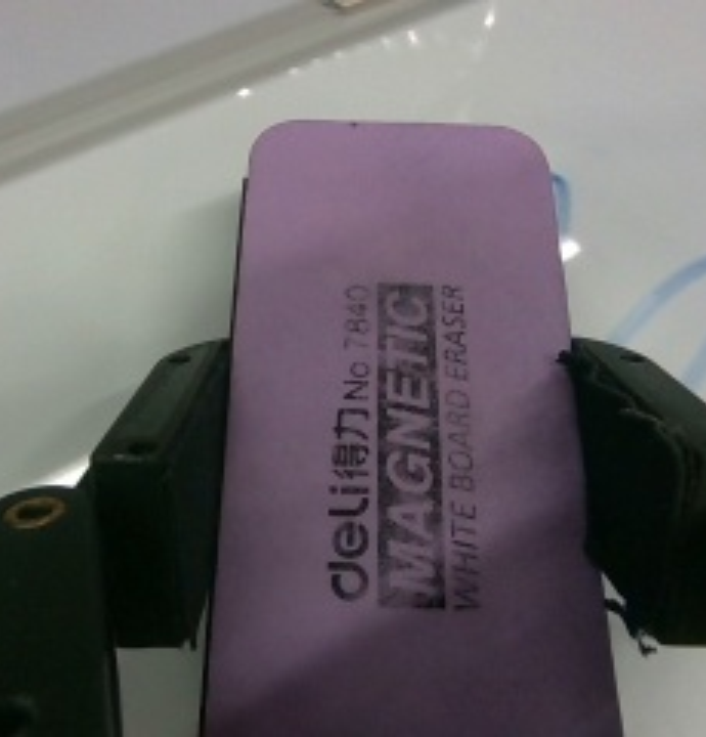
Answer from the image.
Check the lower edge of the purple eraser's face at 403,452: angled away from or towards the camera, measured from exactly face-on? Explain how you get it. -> Normal (right, down, forward): x=0.04, y=-0.38, z=-0.92
Result: Towards the camera
